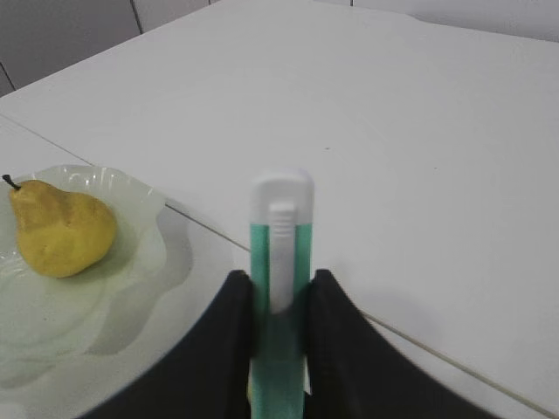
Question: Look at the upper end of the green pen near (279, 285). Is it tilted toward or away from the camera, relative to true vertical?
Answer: away

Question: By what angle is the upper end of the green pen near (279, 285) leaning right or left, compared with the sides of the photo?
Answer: right by 1 degree

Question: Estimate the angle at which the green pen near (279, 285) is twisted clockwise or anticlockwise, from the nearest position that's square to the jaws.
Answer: clockwise by 1 degree

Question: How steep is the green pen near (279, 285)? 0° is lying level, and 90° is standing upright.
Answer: 65 degrees

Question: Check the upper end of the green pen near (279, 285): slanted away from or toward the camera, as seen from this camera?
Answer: toward

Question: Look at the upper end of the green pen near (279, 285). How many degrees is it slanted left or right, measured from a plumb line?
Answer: right by 10 degrees

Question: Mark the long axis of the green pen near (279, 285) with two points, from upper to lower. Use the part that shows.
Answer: (281, 169) and (277, 418)

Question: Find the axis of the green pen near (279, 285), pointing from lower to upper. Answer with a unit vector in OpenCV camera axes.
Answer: x=0.02, y=-0.95, z=-0.32

